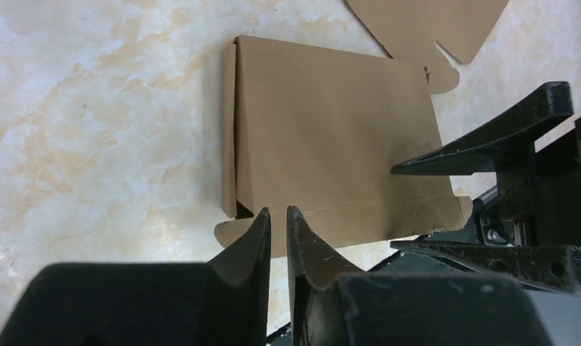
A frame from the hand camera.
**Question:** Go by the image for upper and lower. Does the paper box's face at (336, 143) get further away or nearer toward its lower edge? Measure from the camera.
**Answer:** Nearer.

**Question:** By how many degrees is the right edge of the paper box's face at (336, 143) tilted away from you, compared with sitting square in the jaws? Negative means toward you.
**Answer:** 22

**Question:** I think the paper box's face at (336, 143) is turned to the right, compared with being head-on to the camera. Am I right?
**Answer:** Yes.

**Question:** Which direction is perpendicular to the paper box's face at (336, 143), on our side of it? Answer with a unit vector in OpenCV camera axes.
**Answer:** [0.41, -0.19, -0.89]

